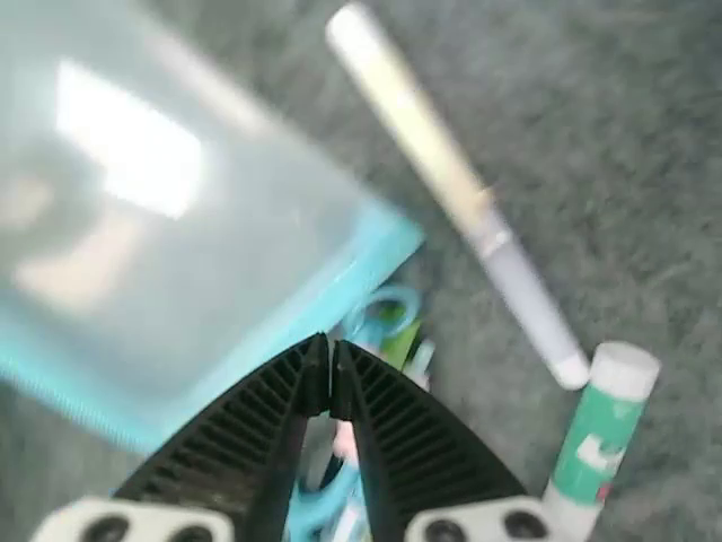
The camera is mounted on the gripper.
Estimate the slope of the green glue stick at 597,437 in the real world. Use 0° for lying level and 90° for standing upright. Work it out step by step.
Ends: upper 633,345; lower 560,533
Axis, lower to upper (right, down, forward): x=0.17, y=-0.93, z=-0.33
Up: x=-0.01, y=0.34, z=-0.94
Result: 1 degree
